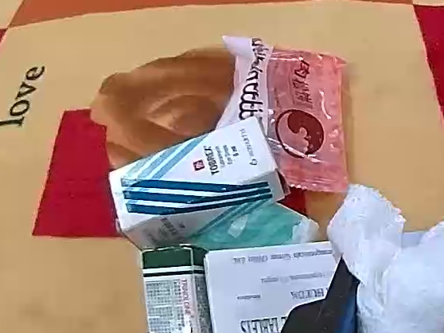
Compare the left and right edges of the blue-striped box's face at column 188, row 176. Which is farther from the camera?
Left
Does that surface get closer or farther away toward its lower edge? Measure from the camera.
Closer
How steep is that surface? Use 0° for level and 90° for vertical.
9 deg
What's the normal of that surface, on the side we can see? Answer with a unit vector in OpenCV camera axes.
[-0.18, -0.41, -0.89]
